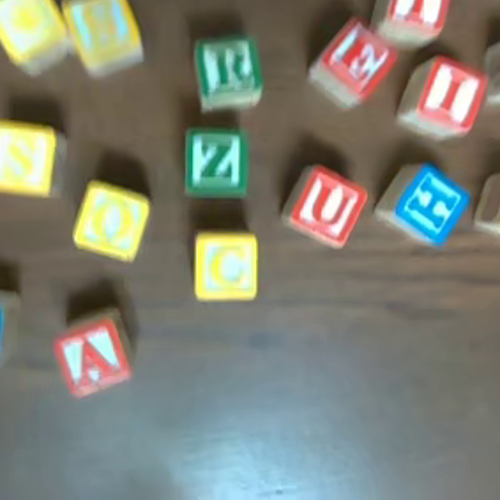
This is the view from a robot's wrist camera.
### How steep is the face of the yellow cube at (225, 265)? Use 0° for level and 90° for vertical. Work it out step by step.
Normal (right, down, forward): [0.10, 0.16, -0.98]
Up: [0.12, 0.10, -0.99]
Result: 4°.

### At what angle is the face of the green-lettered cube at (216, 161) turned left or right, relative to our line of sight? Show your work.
Normal (right, down, forward): [0.11, 0.09, -0.99]
Result: Right by 3°.

